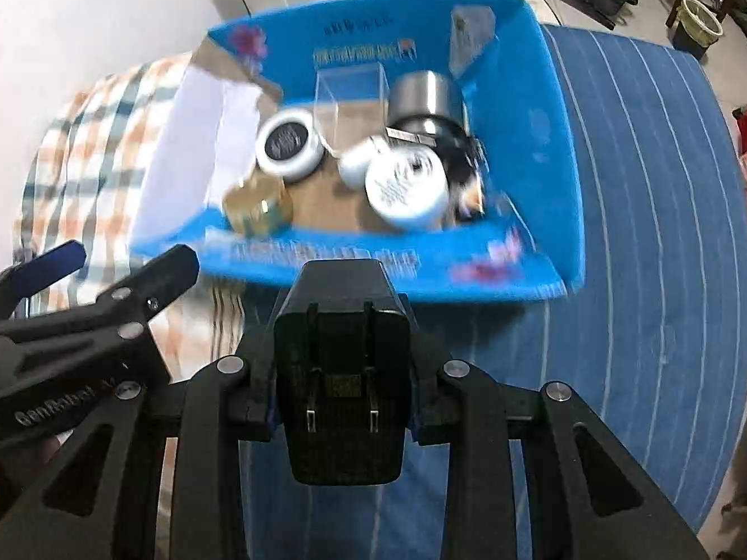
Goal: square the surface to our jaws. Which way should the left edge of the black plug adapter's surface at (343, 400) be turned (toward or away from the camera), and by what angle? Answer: turn it 3 degrees toward the camera
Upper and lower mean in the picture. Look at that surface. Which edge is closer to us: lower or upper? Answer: the upper edge
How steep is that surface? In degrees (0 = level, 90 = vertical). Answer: 21 degrees
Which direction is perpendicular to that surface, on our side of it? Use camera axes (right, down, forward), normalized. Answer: [0.05, 0.16, -0.99]
